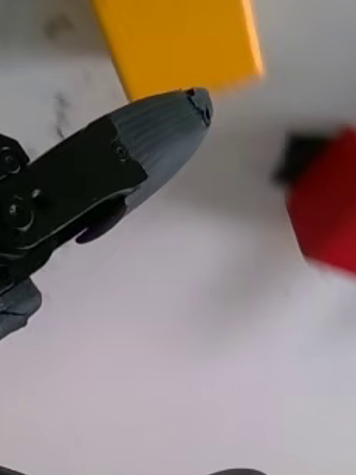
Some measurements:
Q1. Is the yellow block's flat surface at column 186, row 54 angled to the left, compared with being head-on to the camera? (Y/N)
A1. N

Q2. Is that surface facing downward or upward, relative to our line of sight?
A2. Down.

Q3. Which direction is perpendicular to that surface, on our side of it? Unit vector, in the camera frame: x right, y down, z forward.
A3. [0.14, 0.61, -0.78]

